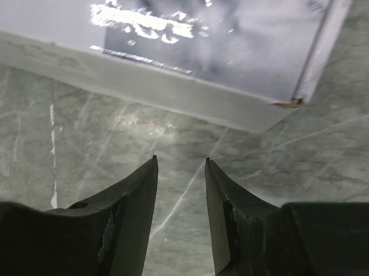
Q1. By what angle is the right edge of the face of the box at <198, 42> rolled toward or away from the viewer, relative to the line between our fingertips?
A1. 9 degrees toward the viewer

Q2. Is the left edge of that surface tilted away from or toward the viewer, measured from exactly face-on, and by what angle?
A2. 8 degrees away from the viewer

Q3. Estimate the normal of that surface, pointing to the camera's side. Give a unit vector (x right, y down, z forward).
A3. (-0.19, 0.29, -0.94)

